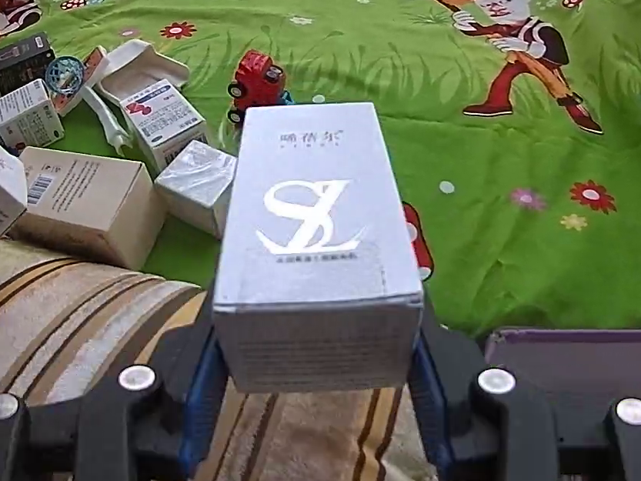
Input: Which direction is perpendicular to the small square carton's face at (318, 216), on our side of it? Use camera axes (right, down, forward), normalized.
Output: (-0.10, -0.71, -0.70)
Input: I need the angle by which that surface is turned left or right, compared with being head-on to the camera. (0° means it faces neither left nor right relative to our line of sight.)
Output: 9 deg left
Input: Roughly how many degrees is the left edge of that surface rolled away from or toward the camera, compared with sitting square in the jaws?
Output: 6 deg away from the camera
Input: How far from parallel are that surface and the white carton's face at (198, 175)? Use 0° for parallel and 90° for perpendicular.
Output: 16 deg
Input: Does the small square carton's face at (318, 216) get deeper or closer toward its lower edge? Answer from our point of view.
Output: Closer
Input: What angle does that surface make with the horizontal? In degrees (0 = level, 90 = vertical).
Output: 12 deg
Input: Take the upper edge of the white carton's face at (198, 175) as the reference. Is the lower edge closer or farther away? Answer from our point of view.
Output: Closer
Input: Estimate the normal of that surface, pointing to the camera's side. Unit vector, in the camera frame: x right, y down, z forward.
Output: (-0.01, -0.51, -0.86)
